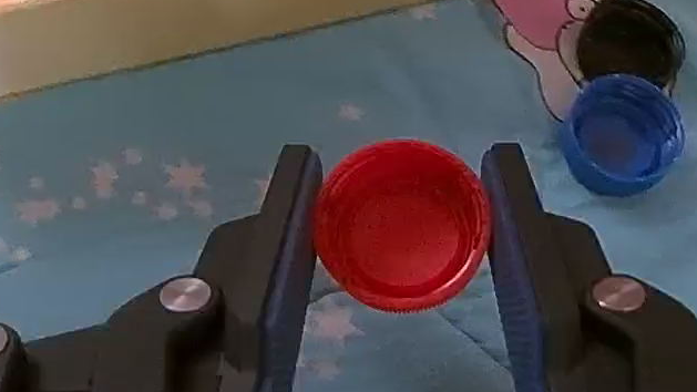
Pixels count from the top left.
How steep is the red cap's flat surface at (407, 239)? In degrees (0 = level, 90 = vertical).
11 degrees
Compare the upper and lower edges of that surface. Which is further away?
the upper edge
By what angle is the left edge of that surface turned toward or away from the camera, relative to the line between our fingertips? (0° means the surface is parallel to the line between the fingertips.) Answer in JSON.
{"direction": "toward", "degrees": 6}
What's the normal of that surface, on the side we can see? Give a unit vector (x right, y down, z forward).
(0.05, -0.21, -0.98)
